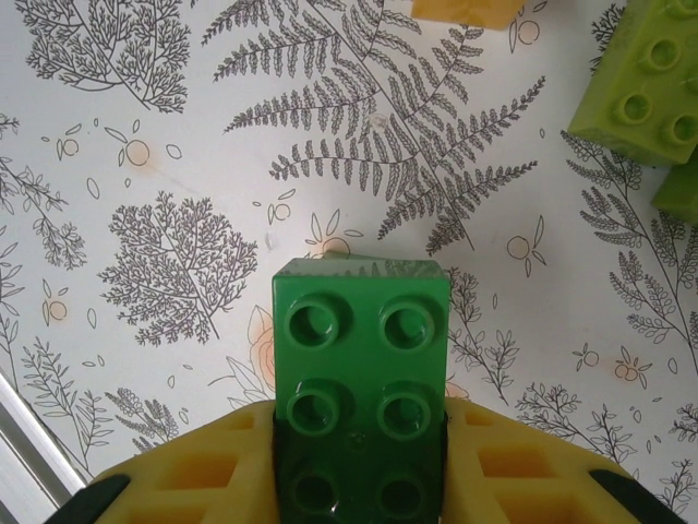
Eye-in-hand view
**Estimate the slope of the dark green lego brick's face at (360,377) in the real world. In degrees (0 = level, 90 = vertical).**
4 deg

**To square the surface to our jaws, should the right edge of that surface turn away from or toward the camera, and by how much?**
turn it 2 deg away from the camera

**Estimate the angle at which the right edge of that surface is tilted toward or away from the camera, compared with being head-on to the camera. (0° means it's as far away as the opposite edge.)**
1 deg toward the camera

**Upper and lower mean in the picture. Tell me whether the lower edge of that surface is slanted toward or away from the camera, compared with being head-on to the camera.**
away from the camera

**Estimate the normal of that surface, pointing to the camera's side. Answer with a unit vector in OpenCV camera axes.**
[-0.05, 0.10, -0.99]

